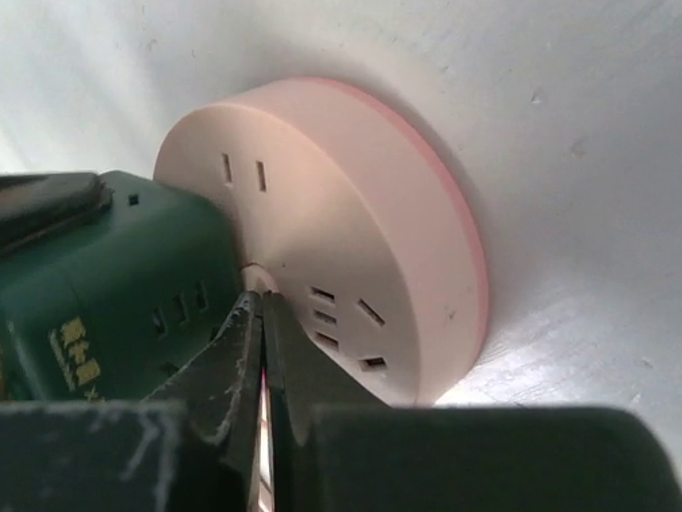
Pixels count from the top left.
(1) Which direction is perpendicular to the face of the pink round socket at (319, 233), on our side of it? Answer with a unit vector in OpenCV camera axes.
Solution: x=-0.61, y=0.40, z=-0.68
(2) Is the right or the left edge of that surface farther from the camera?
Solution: left
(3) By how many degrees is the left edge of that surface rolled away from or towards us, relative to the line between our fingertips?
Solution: away by 44°
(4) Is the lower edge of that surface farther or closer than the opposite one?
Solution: farther
